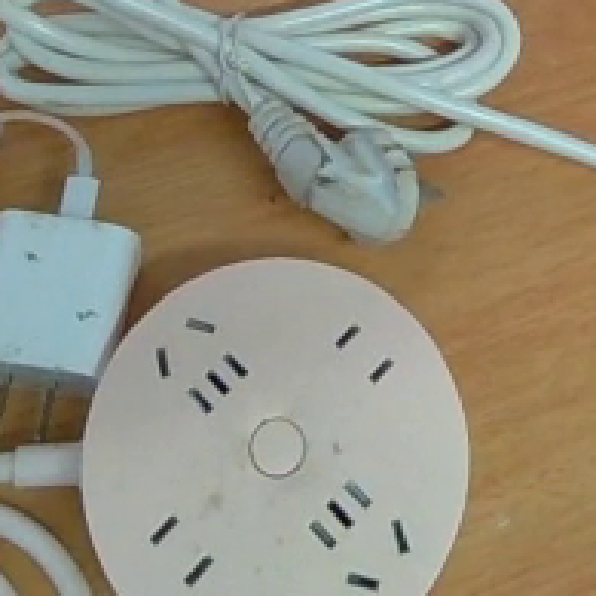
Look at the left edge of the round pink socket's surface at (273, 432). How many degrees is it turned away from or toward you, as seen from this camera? Toward by 1 degree.
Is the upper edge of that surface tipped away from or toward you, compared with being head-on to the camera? Away.
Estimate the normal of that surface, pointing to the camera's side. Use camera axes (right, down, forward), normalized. [0.03, -0.32, -0.95]
